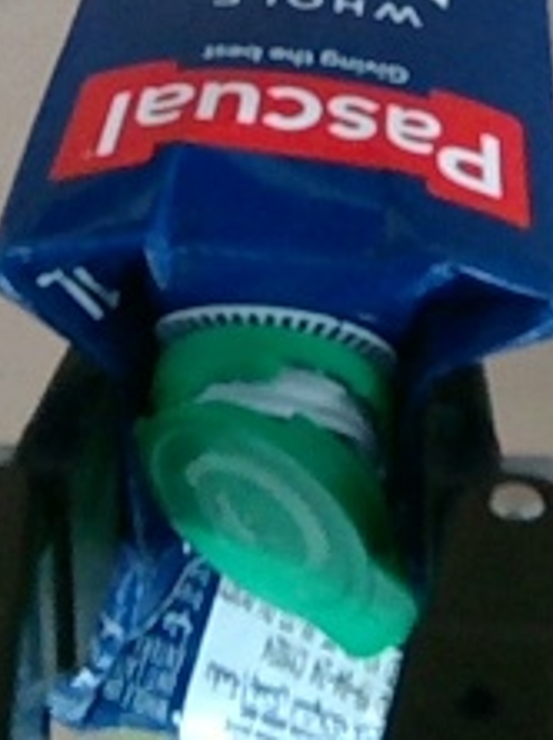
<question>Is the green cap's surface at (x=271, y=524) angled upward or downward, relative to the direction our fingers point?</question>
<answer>downward</answer>
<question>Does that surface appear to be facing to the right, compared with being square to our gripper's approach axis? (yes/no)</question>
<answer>no</answer>
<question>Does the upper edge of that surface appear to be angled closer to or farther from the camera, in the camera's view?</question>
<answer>closer to the camera</answer>
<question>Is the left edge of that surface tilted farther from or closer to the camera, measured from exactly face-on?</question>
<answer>farther from the camera</answer>
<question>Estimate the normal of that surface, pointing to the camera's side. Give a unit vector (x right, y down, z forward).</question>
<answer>[-0.39, 0.60, -0.70]</answer>
